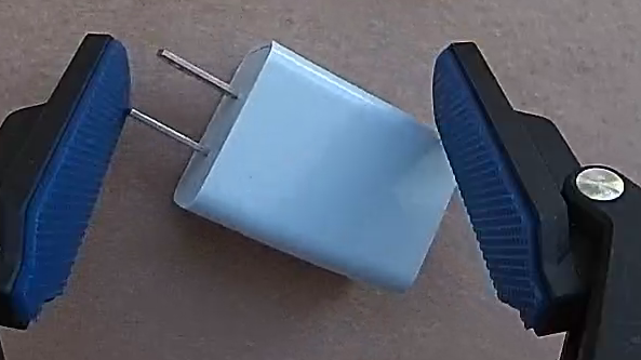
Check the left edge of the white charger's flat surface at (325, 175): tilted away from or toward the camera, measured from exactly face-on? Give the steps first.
Normal (right, down, forward): [0.31, 0.11, -0.94]
Result: Toward.
